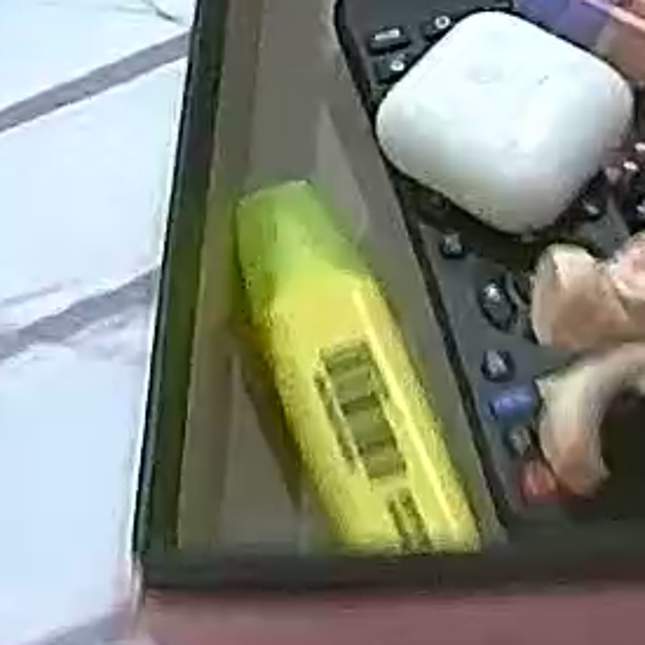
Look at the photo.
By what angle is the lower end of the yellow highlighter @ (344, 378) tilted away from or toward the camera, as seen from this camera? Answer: 29 degrees toward the camera
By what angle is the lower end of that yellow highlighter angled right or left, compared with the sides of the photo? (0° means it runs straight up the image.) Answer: 21 degrees right
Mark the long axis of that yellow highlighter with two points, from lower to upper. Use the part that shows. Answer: (417, 570) and (272, 184)
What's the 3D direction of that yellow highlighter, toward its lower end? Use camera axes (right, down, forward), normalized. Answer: x=0.29, y=0.81, z=-0.51
